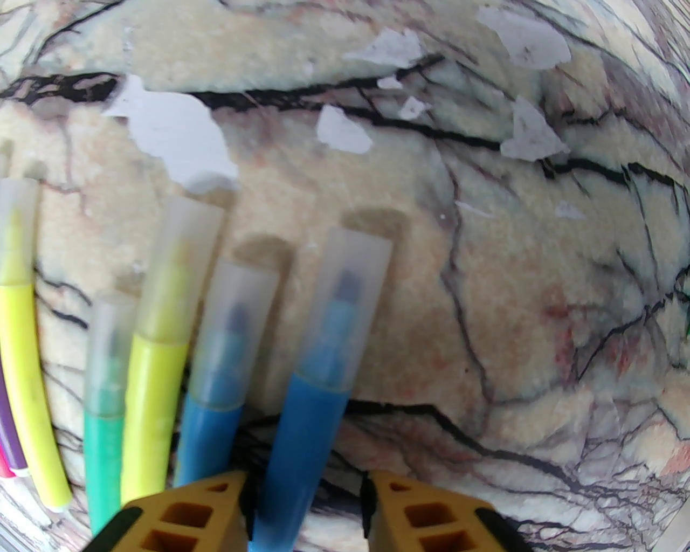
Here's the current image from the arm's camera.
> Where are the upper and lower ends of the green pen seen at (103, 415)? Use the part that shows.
(117, 291) and (108, 536)
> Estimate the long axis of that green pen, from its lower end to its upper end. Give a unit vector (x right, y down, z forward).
[0.28, -0.96, -0.03]
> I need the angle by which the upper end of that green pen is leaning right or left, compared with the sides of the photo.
Right by 2 deg.
